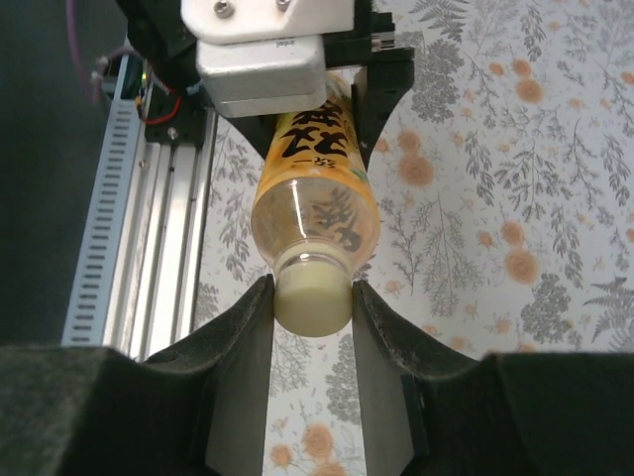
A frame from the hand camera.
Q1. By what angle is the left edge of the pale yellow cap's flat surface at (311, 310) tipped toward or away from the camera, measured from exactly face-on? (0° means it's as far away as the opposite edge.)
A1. Toward by 2 deg

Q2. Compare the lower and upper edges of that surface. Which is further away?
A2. Lower

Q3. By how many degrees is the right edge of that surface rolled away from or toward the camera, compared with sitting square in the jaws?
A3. Away by 3 deg

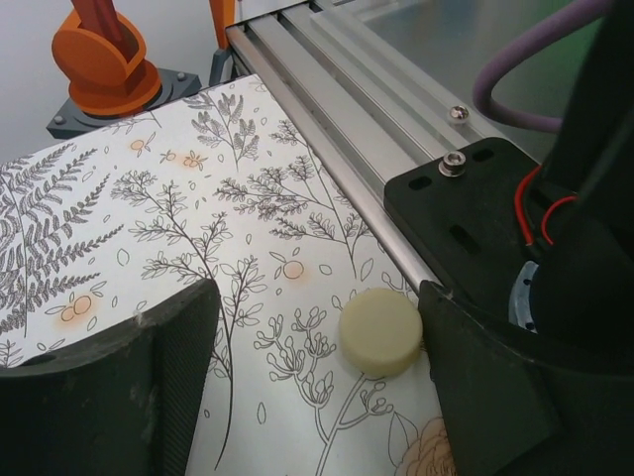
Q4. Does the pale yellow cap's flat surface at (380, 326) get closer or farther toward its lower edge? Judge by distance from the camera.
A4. Closer

